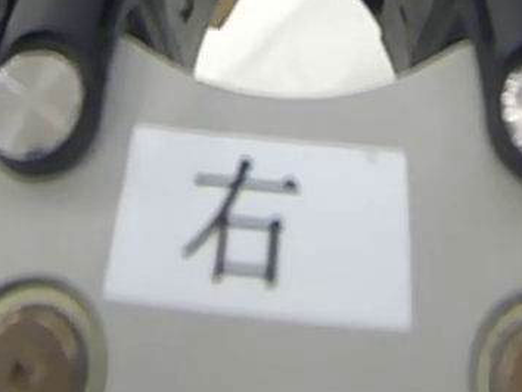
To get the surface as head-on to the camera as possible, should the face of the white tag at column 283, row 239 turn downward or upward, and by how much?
Turn it 8 degrees down.

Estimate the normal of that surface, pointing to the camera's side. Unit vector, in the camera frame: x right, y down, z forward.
x=-0.01, y=-0.19, z=-0.98

